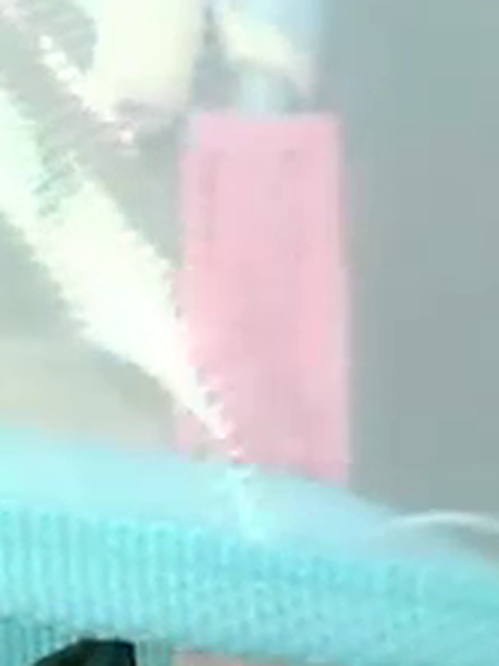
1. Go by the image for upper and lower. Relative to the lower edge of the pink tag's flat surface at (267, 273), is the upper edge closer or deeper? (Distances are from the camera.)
deeper
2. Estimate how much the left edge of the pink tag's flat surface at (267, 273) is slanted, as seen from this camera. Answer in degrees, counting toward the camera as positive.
5
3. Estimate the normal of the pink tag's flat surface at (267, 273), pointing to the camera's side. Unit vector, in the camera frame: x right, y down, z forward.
(0.07, -0.44, -0.90)
